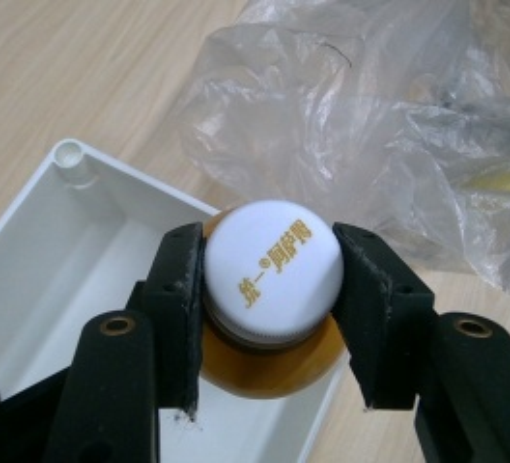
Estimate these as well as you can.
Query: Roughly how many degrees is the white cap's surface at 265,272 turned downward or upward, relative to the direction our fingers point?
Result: up by 37°
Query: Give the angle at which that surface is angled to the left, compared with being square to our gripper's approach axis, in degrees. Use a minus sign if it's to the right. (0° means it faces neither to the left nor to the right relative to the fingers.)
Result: -1
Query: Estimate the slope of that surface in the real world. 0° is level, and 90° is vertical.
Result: 1°
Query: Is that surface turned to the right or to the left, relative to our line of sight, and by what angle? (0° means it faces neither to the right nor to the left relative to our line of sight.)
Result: right by 6°
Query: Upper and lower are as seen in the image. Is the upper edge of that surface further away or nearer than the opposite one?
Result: further away
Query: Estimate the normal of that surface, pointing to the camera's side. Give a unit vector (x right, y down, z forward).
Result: [0.07, -0.33, -0.94]
